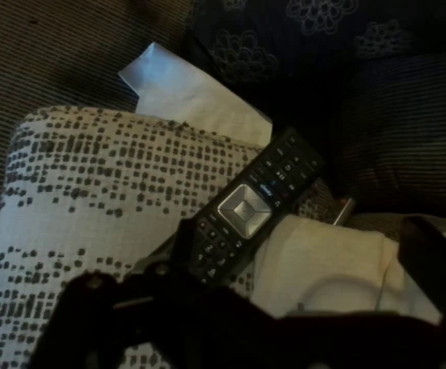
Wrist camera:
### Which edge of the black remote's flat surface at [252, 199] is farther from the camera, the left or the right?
right

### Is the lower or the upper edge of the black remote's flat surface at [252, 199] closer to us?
lower

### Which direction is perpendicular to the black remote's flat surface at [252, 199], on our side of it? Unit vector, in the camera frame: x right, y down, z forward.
[0.26, -0.30, -0.92]

